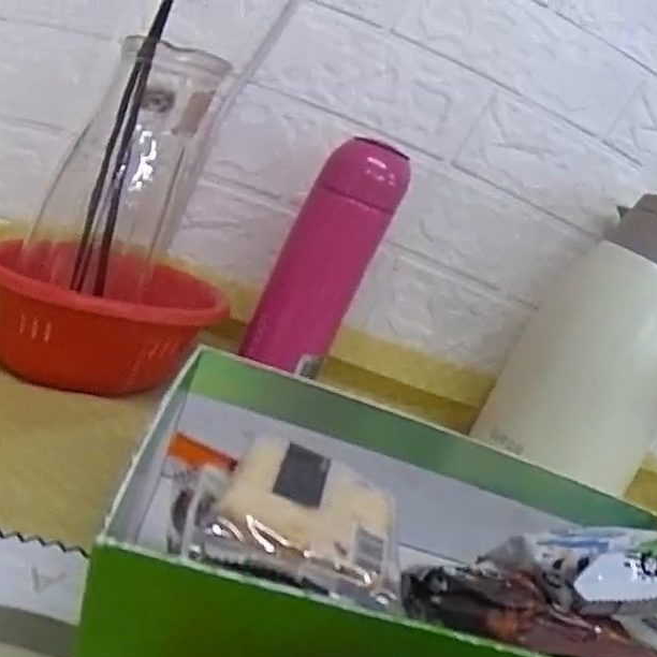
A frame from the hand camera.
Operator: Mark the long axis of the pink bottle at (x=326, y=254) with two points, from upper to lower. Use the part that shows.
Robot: (x=385, y=144) and (x=276, y=367)
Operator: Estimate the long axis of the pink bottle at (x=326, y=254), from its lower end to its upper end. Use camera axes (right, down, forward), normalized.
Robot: (0.38, -0.91, -0.15)
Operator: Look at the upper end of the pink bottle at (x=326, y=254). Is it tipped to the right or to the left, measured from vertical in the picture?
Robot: right
